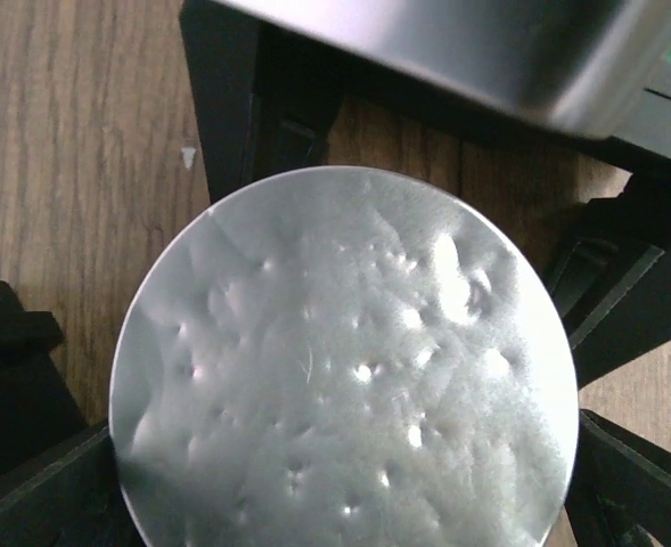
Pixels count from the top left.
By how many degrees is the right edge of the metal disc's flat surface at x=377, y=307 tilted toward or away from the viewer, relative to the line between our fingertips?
5° toward
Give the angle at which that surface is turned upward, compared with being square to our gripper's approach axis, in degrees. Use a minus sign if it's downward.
33
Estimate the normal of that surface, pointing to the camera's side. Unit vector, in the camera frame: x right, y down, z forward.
(-0.12, -0.15, -0.98)
